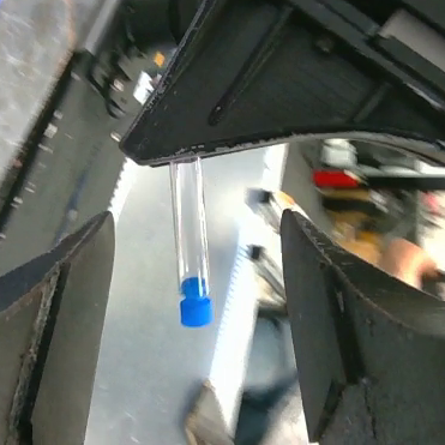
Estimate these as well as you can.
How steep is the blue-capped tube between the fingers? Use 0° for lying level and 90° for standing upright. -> 3 degrees
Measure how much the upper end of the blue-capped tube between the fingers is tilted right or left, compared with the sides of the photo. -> left by 5 degrees
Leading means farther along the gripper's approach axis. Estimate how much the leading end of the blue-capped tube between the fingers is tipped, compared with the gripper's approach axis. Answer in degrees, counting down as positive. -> -42
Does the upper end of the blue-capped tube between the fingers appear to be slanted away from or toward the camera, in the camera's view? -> toward
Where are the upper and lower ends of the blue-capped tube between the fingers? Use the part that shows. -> (184, 159) and (198, 326)
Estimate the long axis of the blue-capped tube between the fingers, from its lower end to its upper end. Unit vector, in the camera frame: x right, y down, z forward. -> [-0.08, -0.98, -0.17]
